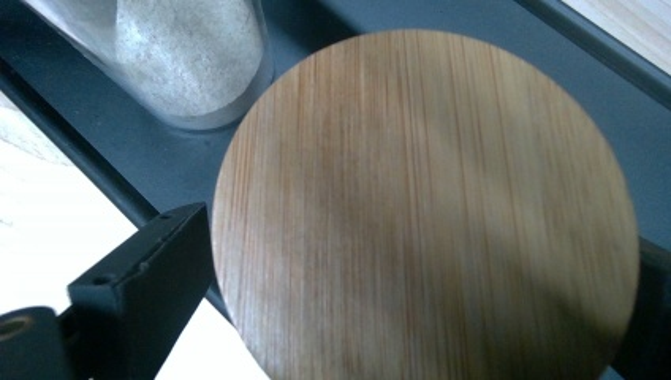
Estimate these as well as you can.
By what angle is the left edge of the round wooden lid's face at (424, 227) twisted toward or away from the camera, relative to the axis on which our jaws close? 1° away from the camera.
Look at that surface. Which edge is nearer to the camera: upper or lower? The lower edge.
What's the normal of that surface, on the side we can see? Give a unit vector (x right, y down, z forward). x=0.00, y=-0.26, z=-0.97
